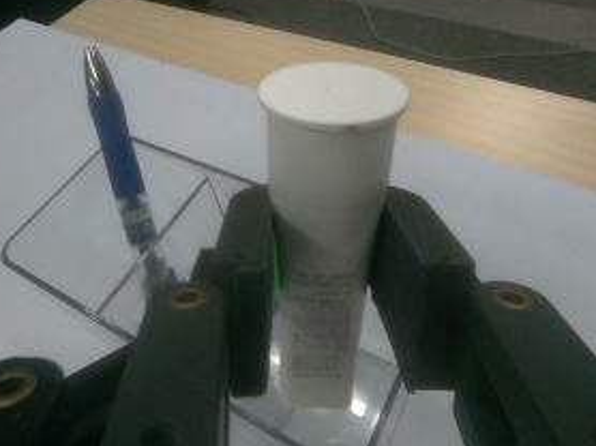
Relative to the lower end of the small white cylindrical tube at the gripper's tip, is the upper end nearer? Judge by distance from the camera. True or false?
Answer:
true
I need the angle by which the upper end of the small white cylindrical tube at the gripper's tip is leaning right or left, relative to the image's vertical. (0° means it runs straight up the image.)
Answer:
right by 3°
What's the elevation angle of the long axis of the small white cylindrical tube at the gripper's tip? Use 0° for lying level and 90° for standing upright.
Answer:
74°
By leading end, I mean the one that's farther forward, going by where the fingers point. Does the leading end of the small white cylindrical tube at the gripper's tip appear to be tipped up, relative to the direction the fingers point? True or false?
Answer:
false
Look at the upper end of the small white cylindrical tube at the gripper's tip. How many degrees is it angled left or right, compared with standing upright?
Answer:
right by 8°
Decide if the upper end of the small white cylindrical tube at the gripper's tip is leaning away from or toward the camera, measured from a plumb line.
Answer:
away from the camera
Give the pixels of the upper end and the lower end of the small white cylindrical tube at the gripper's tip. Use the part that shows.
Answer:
(x=332, y=62) and (x=316, y=408)
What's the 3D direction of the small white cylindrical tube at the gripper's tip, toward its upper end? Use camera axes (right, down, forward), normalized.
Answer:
[0.00, -0.76, -0.65]
